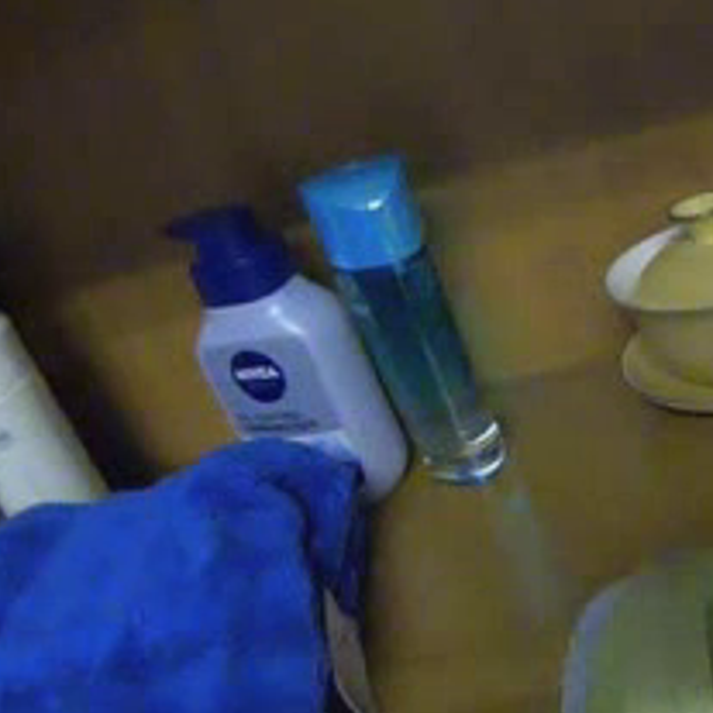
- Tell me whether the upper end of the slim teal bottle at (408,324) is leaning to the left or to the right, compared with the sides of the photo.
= Left.
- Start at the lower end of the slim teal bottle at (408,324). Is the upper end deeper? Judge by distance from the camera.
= No.
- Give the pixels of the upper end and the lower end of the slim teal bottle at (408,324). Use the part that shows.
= (344,166) and (476,480)
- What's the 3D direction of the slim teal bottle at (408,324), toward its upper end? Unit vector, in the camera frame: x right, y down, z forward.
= [-0.34, -0.81, -0.47]
